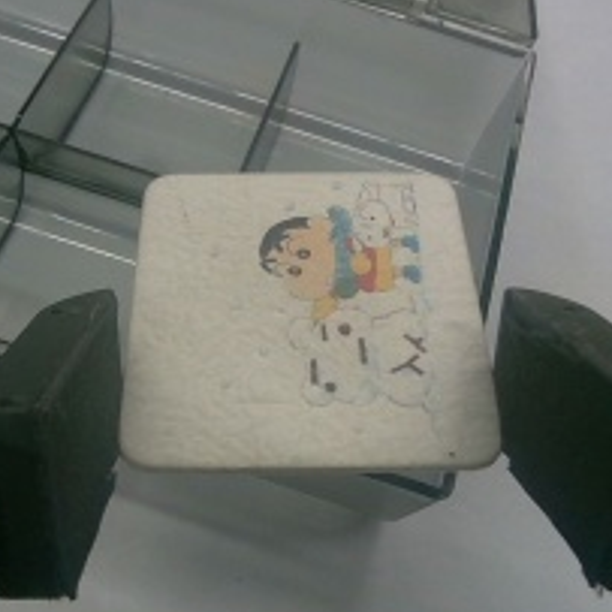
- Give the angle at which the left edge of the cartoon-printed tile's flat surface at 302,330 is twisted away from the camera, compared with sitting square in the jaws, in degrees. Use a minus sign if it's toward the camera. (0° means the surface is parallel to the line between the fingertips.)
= 0
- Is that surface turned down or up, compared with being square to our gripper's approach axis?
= Up.
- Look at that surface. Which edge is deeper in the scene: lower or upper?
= Upper.
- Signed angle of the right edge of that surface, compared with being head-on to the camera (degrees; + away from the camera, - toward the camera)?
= 4
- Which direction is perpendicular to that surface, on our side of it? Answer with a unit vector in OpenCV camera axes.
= (0.07, -0.49, -0.87)
